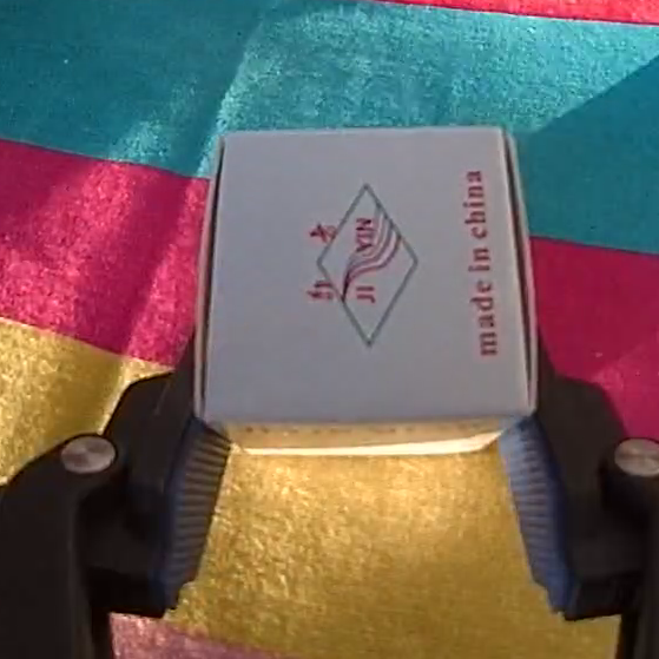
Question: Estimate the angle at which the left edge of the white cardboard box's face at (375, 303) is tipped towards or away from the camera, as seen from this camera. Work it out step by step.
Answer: Normal (right, down, forward): [-0.07, -0.20, -0.98]
Result: 1° away

